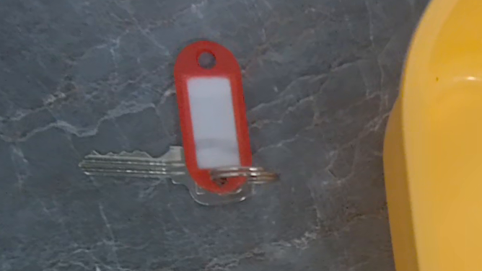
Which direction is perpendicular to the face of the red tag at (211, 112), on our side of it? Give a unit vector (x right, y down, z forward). [-0.03, -0.25, -0.97]
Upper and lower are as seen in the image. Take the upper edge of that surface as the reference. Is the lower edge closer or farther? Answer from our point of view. closer
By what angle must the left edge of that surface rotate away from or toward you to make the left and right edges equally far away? turn it 5° toward me
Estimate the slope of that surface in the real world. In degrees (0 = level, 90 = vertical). 3°
